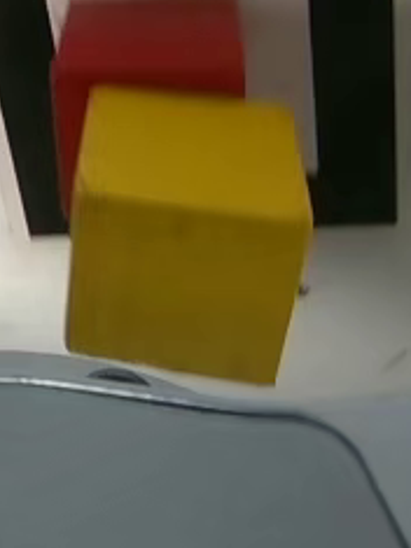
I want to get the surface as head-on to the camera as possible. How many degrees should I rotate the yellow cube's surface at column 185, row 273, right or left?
turn it right by 1 degree
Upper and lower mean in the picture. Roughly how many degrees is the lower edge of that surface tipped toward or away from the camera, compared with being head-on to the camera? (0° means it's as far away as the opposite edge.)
away by 38 degrees
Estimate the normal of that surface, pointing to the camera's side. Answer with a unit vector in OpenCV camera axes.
x=0.00, y=0.62, z=-0.79
